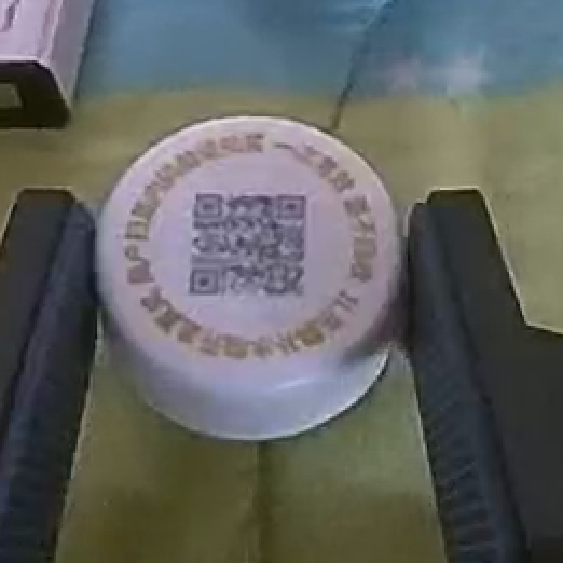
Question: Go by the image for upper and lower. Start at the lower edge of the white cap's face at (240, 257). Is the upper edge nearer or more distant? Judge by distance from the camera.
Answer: More distant

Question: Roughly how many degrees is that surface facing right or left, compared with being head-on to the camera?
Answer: 1 degree right

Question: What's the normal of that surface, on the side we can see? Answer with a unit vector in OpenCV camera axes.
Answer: (0.05, -0.37, -0.93)

